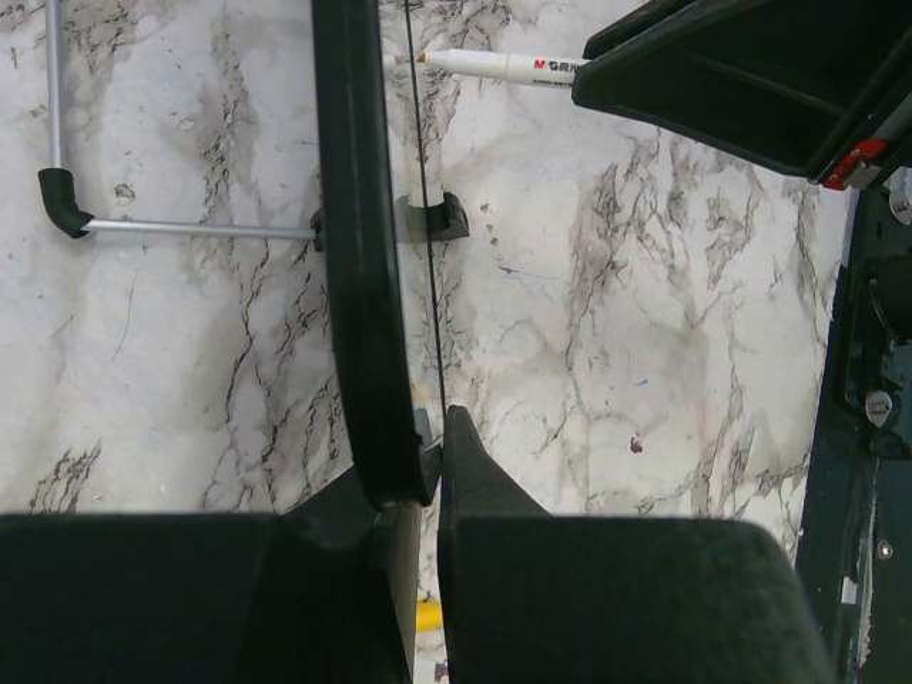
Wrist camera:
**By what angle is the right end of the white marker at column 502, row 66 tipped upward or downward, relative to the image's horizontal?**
down by 6 degrees

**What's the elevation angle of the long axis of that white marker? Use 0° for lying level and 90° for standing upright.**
29 degrees

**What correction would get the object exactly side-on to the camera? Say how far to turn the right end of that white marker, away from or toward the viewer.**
turn it away from the viewer by 7 degrees

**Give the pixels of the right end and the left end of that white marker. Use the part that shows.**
column 585, row 76 and column 419, row 57

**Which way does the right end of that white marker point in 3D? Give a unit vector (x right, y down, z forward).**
(0.98, 0.17, -0.13)

